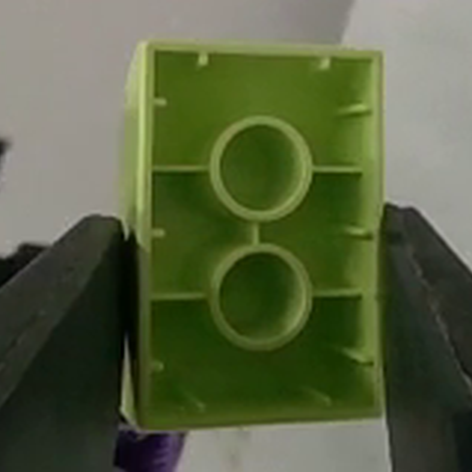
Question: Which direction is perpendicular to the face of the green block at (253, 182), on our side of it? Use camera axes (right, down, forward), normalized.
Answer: (0.22, -0.06, -0.97)

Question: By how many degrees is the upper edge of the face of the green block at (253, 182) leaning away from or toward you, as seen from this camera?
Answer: away by 6°

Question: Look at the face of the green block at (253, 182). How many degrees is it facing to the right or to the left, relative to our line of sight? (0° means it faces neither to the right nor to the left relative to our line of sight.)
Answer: right by 13°

